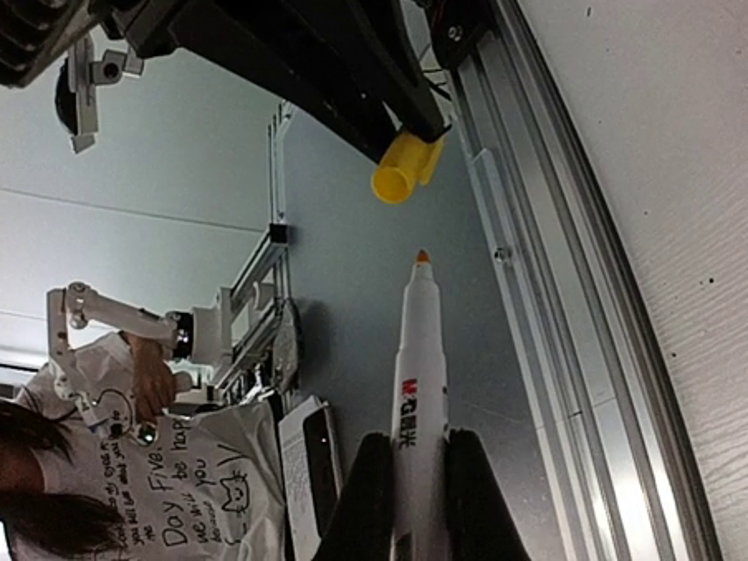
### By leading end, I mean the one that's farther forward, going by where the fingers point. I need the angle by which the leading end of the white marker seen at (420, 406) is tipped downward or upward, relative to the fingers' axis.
0°.

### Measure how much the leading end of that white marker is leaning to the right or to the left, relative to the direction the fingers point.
1° to the right.

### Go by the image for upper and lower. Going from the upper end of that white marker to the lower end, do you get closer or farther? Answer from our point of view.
Closer.

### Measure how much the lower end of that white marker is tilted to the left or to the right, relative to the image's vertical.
1° to the left.

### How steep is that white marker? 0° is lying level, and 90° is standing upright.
23°.

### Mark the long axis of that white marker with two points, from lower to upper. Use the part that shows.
(417, 560) and (422, 252)

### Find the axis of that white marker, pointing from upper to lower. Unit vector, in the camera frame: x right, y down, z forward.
x=-0.08, y=0.61, z=-0.79

